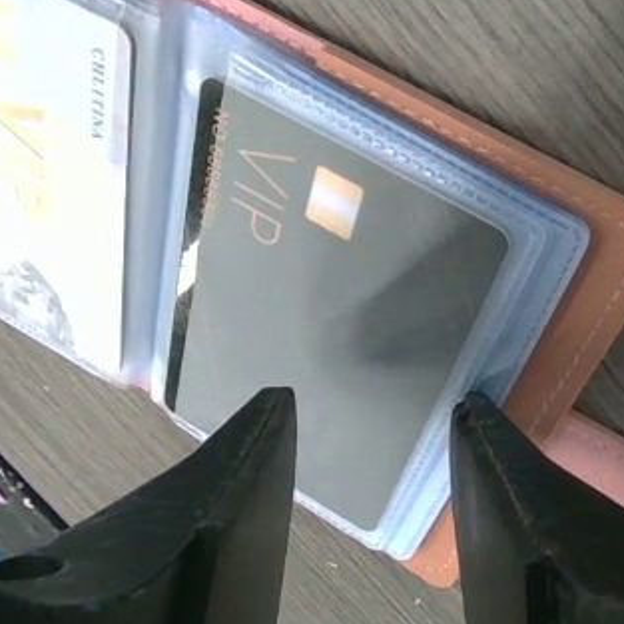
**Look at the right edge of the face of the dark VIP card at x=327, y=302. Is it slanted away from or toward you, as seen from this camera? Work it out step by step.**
Normal (right, down, forward): x=-0.51, y=0.55, z=-0.66
Result: Toward

